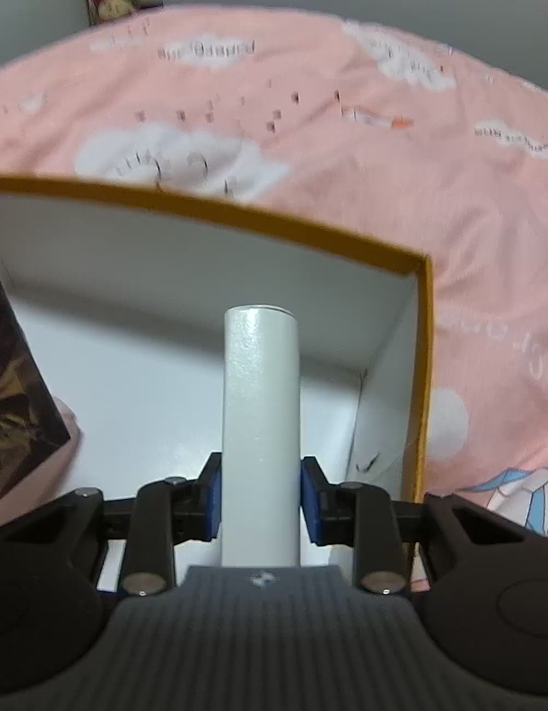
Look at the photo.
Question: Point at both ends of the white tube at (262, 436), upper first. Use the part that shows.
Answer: (259, 305) and (265, 566)

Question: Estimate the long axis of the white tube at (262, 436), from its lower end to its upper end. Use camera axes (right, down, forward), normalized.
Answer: [-0.03, -0.94, 0.35]

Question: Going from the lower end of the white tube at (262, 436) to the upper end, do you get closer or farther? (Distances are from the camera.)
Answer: Farther

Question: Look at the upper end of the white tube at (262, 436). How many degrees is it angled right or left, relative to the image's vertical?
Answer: 1 deg left

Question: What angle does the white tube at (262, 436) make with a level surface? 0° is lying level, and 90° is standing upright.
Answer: 13 deg

